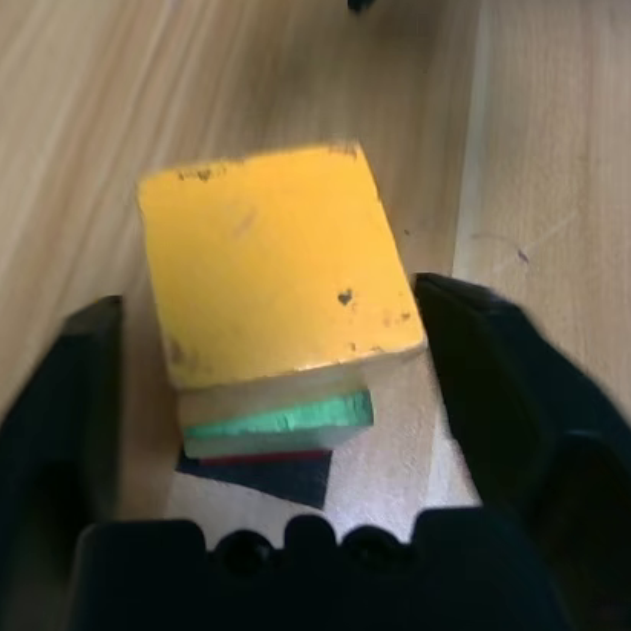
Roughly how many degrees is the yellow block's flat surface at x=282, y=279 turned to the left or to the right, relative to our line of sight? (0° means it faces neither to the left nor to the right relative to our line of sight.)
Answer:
2 deg right
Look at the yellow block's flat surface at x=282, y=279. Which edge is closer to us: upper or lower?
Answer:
Lower
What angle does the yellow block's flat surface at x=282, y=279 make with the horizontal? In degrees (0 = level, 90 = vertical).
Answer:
7 deg
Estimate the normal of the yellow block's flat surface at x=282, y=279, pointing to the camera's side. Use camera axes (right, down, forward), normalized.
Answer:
(0.08, -0.29, -0.95)
